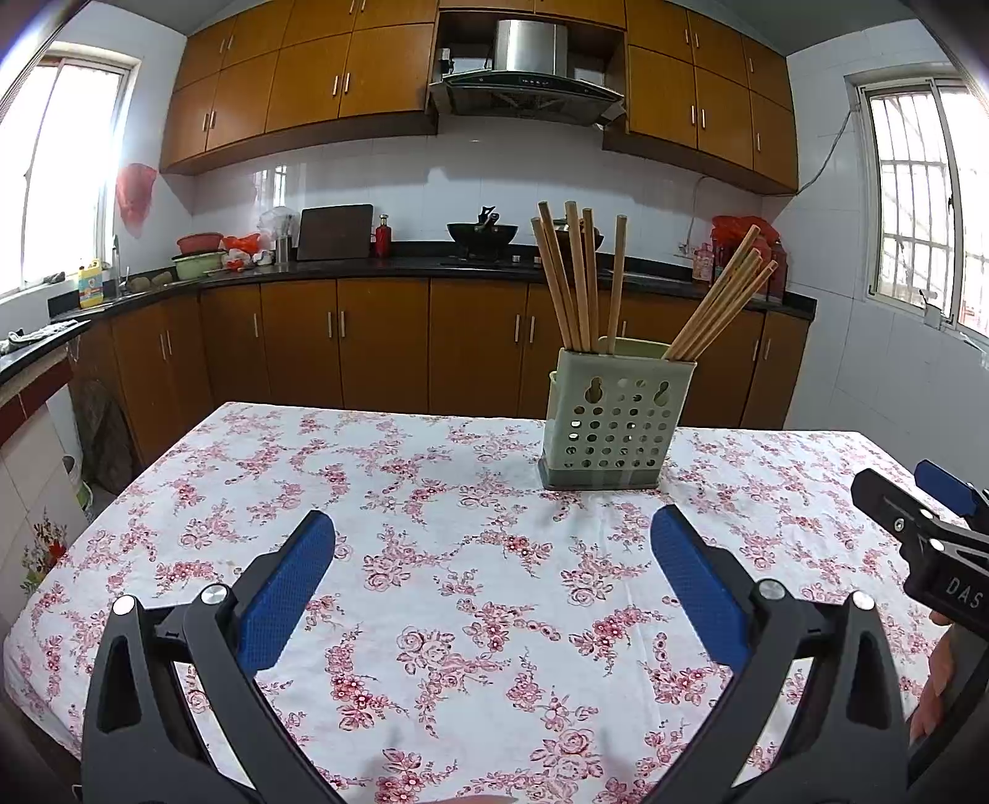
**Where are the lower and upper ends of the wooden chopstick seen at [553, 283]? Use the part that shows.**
[569, 350] and [534, 217]

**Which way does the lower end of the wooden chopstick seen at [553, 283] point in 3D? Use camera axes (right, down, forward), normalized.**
(0.30, 0.72, 0.62)

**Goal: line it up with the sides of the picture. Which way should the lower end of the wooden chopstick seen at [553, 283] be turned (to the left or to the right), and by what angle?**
turn it left by 15 degrees

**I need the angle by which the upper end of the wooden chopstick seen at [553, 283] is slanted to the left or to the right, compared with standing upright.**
left by 20 degrees

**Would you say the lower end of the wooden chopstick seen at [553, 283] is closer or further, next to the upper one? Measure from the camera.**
further

